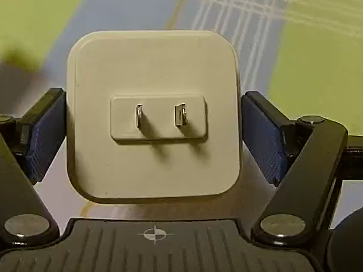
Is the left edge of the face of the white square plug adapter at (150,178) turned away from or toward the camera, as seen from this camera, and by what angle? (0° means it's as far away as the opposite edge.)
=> 4° toward
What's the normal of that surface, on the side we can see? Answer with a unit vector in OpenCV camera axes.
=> x=0.14, y=-0.02, z=-0.99
